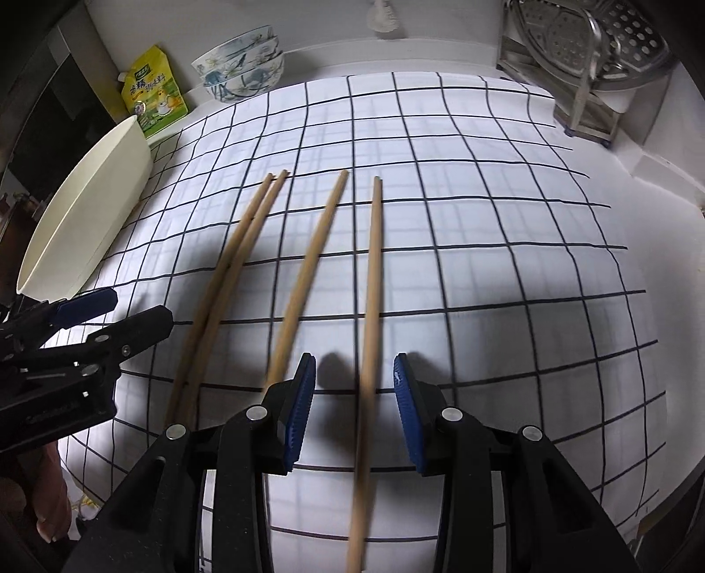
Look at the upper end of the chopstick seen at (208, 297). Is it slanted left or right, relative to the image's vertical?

right

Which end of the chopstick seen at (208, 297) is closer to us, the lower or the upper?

lower

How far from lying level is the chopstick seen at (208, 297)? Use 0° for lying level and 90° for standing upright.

0°

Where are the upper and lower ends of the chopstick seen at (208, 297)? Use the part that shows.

(272, 174) and (167, 429)

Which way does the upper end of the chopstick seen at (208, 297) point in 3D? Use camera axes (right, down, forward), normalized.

x=0.26, y=-0.89, z=0.39

